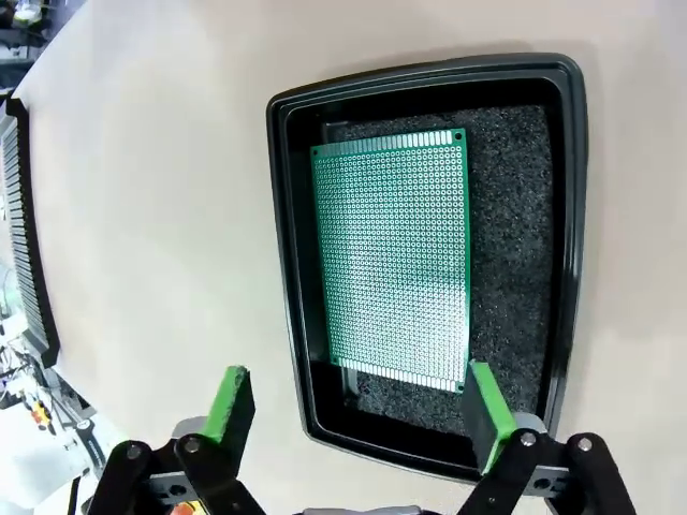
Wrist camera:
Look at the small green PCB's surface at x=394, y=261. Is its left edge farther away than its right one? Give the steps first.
Normal (right, down, forward): [-0.50, 0.20, -0.84]
Result: Yes.

